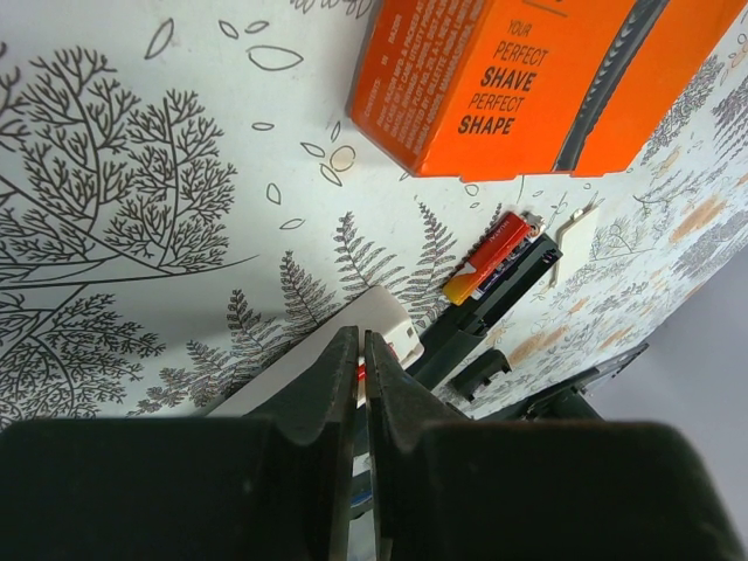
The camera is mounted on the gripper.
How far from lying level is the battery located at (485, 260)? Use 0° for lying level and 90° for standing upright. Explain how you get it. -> Ends: lower (448, 299); upper (523, 219)
Axis, upper to lower (right, down, forward): x=-0.62, y=0.73, z=0.29
Up: x=0.54, y=0.66, z=-0.52
Result: 0°
